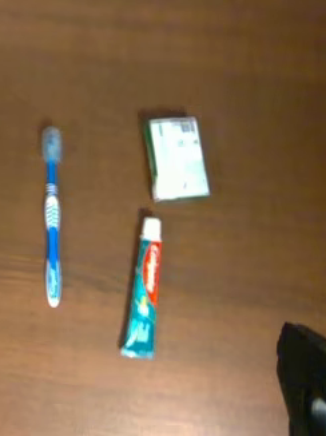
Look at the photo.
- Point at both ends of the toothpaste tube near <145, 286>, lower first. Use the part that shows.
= <137, 358> and <153, 217>
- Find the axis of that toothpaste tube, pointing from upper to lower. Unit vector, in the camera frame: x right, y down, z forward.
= x=-0.10, y=0.99, z=-0.08
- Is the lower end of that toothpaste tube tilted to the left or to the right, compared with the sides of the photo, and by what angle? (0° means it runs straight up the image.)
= left by 6 deg
